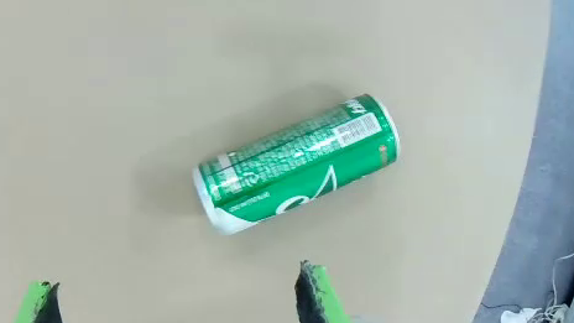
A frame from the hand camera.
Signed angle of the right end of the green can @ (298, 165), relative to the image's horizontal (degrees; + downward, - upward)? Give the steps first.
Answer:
Ends: right (392, 121); left (204, 208)
Result: -25
